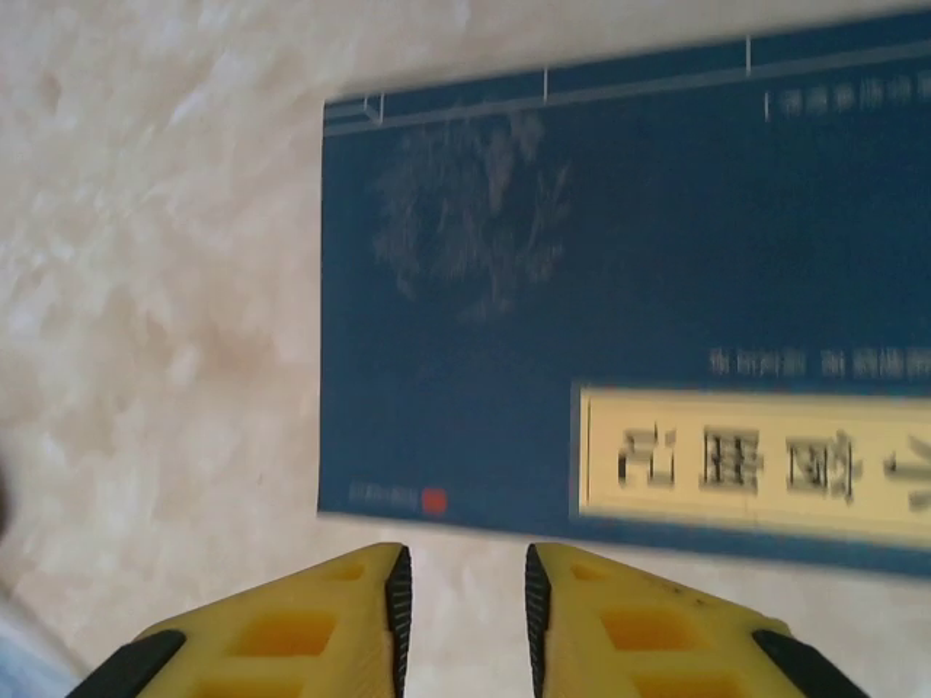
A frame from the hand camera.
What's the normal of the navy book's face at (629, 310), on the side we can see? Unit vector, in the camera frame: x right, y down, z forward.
(-0.34, -0.03, -0.94)
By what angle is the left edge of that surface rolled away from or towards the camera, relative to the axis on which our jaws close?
20 deg away
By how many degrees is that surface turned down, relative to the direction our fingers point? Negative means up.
-27
